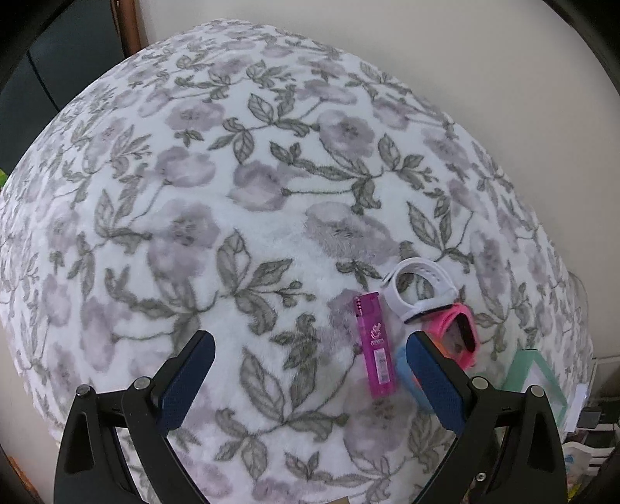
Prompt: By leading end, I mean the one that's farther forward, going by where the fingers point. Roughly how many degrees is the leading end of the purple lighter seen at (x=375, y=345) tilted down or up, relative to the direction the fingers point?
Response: 62 degrees up

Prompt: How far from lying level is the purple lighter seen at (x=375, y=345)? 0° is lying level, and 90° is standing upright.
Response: 0 degrees

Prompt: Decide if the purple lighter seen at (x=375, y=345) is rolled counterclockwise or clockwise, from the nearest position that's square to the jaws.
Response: counterclockwise

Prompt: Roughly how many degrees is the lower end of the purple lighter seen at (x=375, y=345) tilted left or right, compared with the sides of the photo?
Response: 11 degrees right

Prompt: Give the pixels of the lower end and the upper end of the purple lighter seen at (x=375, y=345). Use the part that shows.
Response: (x=385, y=396) and (x=364, y=294)

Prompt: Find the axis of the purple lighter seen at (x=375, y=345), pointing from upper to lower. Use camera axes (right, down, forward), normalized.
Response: [0.21, 0.94, -0.26]

